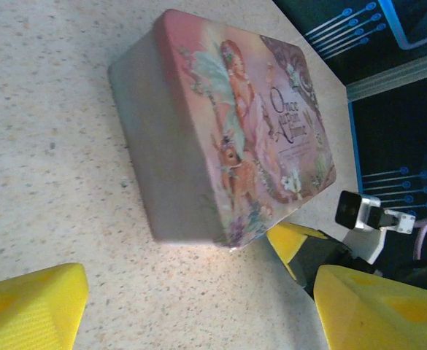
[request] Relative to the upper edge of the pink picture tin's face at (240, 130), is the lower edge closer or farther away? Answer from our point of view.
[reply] closer
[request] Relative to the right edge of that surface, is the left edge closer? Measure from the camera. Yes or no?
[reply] yes
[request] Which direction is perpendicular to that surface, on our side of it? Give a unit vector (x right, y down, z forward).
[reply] [0.74, -0.17, -0.65]
